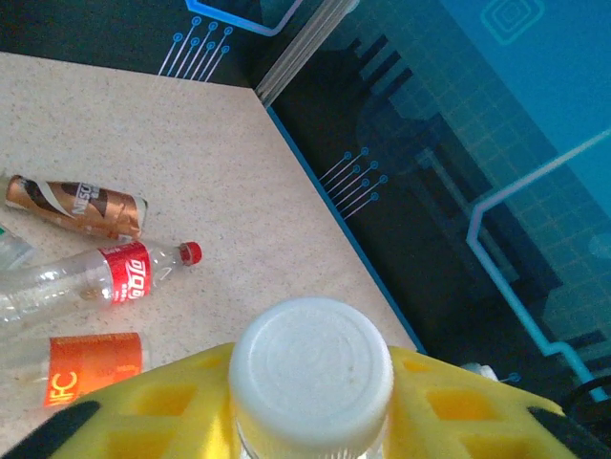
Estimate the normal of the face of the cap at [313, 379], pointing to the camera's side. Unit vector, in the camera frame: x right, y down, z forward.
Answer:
(0.02, -0.74, -0.67)
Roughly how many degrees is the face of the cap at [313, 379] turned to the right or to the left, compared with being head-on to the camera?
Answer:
Right by 3 degrees
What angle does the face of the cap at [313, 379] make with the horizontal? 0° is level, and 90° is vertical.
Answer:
38 degrees
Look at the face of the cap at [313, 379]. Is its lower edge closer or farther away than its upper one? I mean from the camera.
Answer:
Closer
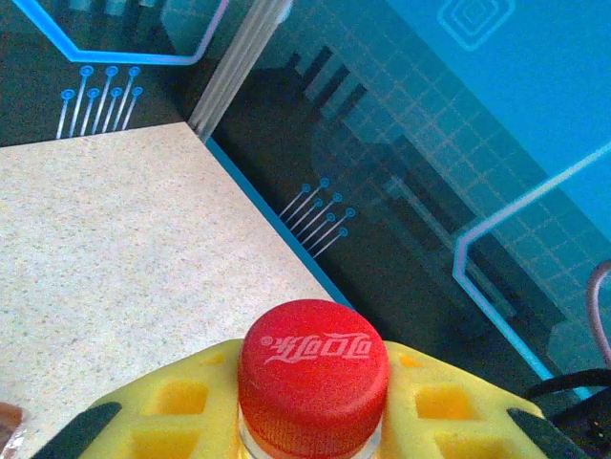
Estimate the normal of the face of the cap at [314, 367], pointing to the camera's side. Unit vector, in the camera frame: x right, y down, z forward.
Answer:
(0.04, -0.84, -0.55)
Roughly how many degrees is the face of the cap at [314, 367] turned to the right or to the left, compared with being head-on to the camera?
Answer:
Right by 4 degrees
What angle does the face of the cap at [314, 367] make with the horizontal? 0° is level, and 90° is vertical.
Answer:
35 degrees
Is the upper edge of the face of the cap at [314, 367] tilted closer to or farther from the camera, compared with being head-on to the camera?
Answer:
Farther
